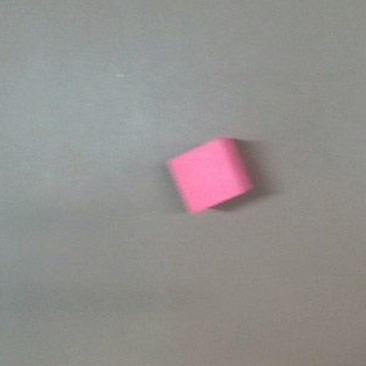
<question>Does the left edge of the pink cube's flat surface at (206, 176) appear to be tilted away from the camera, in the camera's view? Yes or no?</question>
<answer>Yes</answer>
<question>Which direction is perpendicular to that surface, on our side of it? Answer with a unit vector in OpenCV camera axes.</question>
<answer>(-0.29, 0.09, -0.95)</answer>
